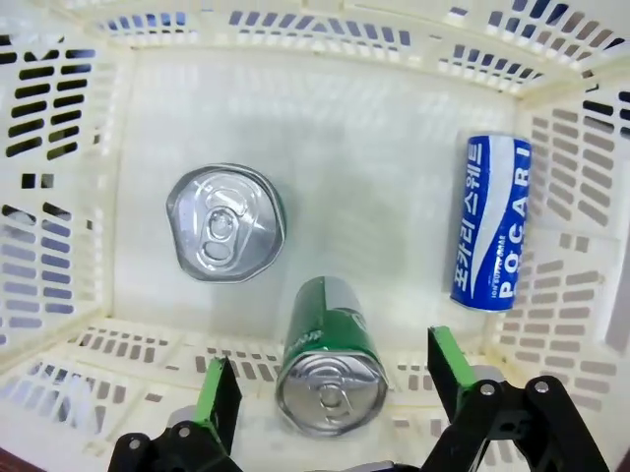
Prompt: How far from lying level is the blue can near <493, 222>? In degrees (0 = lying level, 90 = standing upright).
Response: 0°

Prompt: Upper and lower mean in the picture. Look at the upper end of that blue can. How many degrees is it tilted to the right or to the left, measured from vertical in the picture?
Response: Right by 7°

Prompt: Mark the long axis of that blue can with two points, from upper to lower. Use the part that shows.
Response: <500, 134> and <480, 309>

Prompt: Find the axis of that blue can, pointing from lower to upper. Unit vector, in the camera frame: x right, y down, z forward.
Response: x=0.07, y=-0.99, z=-0.12

